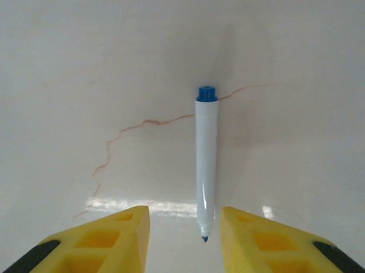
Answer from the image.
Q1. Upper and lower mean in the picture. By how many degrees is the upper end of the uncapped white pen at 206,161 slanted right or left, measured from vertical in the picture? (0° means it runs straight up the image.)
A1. 1° right

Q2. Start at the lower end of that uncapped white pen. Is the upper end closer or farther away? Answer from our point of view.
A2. closer

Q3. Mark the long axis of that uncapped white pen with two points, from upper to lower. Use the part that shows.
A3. 207,86 and 204,241

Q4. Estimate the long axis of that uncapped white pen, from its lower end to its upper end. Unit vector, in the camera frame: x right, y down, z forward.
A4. (-0.03, -0.91, -0.42)

